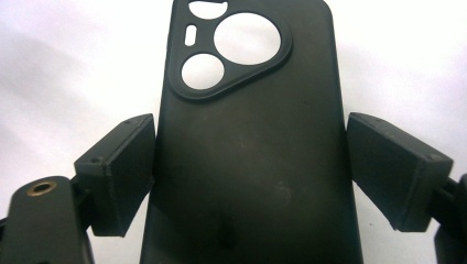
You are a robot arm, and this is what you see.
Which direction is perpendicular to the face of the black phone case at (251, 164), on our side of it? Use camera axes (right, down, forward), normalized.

x=-0.02, y=-0.25, z=-0.97

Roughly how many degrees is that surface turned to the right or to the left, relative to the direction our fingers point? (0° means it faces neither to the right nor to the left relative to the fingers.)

2 degrees to the left

